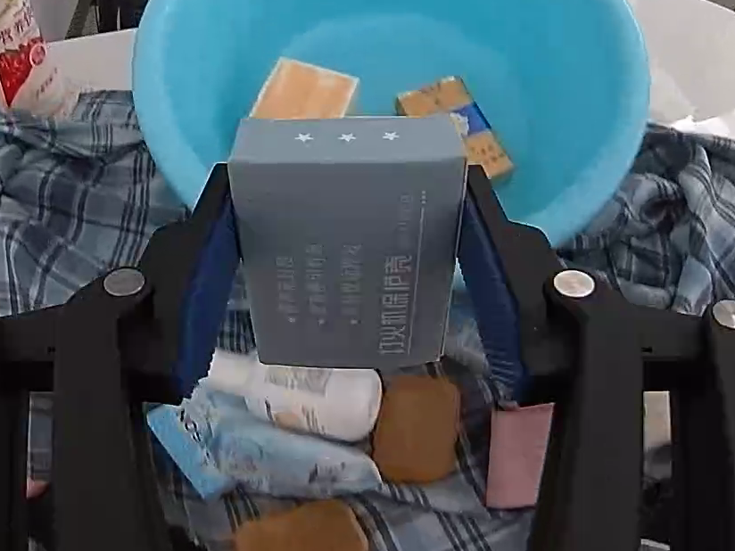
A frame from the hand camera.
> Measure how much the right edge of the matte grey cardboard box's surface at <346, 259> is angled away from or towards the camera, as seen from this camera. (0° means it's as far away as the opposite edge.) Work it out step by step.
Normal (right, down, forward): [0.06, 0.64, -0.77]
Result: 2° away from the camera
